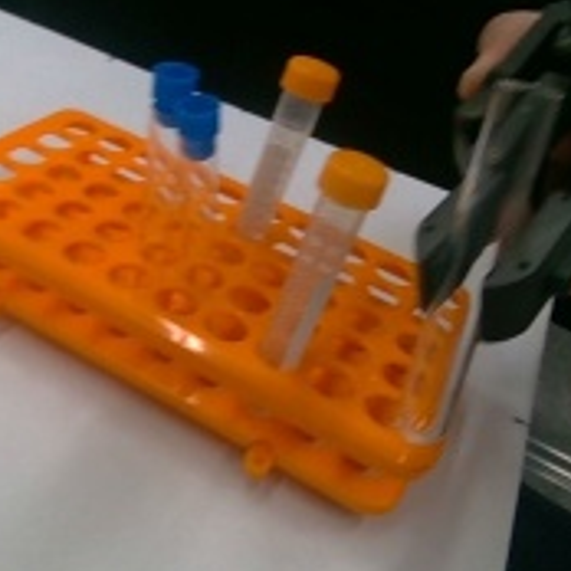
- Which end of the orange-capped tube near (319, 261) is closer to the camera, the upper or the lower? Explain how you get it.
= Ends: lower (274, 365); upper (365, 154)
Axis, upper to lower (right, down, forward): [-0.31, 0.76, 0.58]
Result: the upper end
